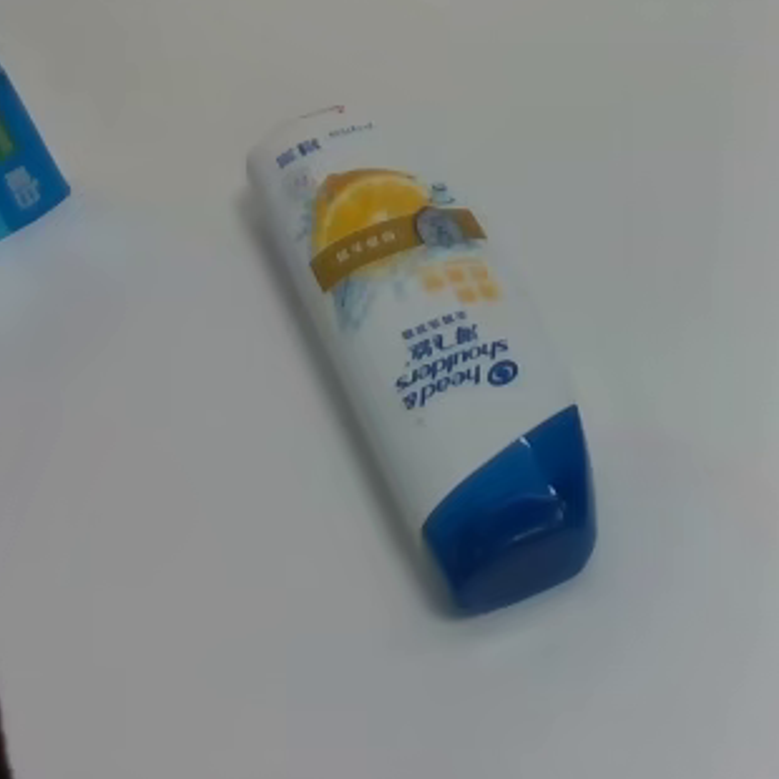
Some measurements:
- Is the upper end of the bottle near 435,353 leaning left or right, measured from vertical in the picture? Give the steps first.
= Ends: upper 320,110; lower 547,590
Result: Left
